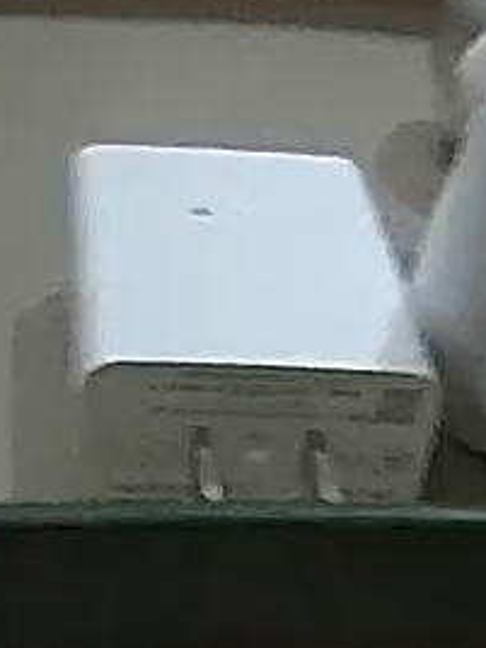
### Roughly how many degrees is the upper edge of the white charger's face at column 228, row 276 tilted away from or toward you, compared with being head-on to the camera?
55 degrees away.

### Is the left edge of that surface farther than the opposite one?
No.

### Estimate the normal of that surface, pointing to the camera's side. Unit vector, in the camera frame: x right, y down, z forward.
(0.10, -0.80, -0.59)

